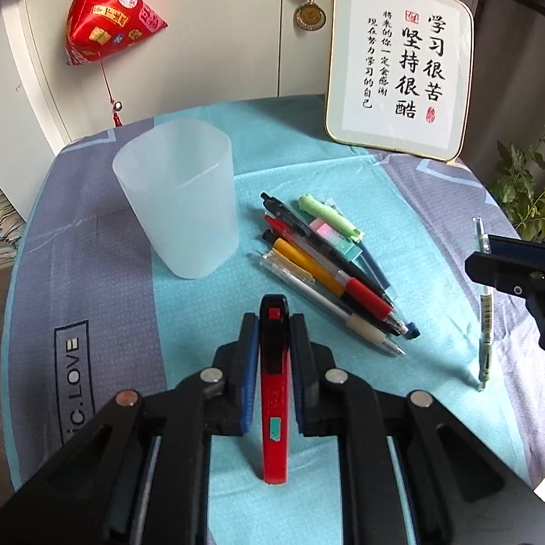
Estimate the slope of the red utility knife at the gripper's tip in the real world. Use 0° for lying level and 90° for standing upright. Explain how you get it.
Ends: lower [274, 484]; upper [275, 295]
Axis, upper to lower (right, down, forward): x=-0.01, y=0.99, z=0.12
Up: x=0.02, y=-0.49, z=-0.87
Result: 36 degrees

